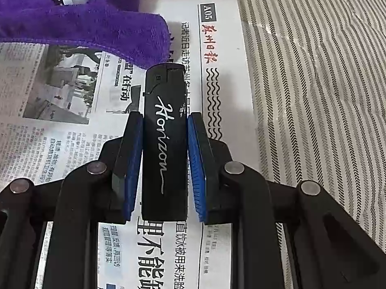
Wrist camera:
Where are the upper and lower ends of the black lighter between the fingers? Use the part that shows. column 165, row 62 and column 165, row 222
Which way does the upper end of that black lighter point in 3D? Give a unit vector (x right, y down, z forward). [-0.03, -1.00, 0.07]
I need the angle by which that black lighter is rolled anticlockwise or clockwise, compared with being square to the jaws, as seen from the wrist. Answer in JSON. {"direction": "none", "degrees": 0}
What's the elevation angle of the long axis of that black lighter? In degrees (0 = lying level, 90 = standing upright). 10 degrees
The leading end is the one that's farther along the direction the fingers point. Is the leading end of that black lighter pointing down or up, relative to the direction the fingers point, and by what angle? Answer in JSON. {"direction": "up", "degrees": 51}
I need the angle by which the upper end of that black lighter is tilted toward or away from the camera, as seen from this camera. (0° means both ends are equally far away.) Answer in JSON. {"direction": "away", "degrees": 5}
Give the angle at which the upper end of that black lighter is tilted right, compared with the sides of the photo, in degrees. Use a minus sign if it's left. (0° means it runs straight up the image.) 0
